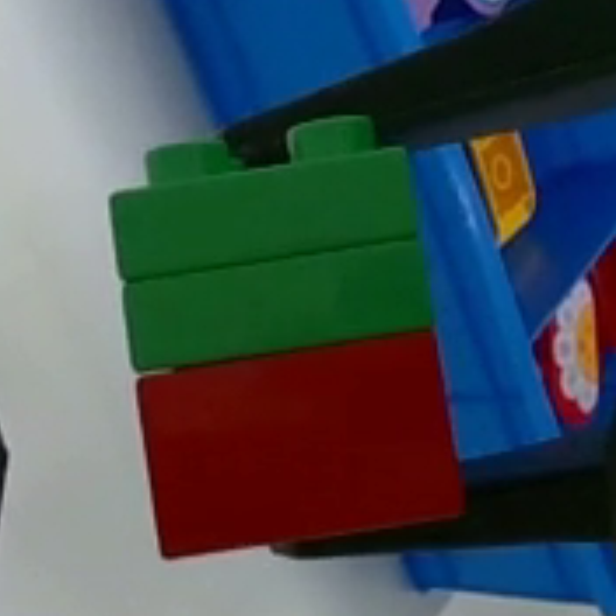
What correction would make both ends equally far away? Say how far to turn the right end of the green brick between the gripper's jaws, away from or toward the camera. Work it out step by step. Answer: Ends: right (427, 280); left (126, 332)
Axis, left to right (right, down, forward): (0.98, -0.17, -0.04)
Result: Turn it away from the camera by 4°
